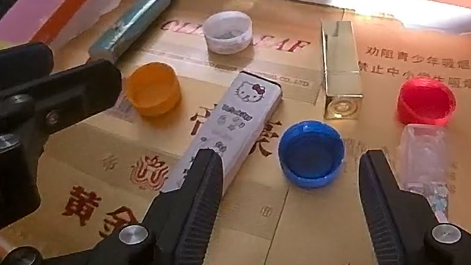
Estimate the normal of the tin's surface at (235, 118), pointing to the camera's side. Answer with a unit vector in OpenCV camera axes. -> (-0.18, -0.48, -0.86)
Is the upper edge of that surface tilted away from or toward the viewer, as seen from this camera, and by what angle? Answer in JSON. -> {"direction": "away", "degrees": 31}
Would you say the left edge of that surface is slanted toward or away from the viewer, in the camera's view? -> away
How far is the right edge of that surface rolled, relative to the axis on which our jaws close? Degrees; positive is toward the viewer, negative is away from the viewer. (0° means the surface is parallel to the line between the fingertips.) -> 3
